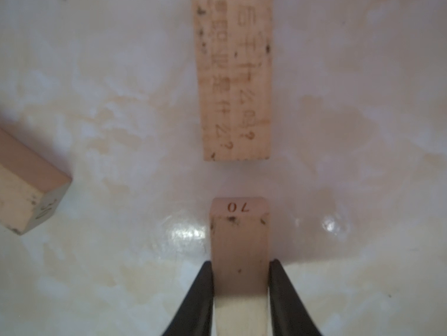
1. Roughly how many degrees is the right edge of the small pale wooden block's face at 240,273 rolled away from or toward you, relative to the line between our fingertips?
toward by 1°
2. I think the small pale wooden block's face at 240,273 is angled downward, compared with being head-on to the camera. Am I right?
yes
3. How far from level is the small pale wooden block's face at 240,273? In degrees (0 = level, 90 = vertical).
1°
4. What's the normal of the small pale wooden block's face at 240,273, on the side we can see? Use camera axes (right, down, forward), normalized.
[-0.09, 0.32, -0.94]
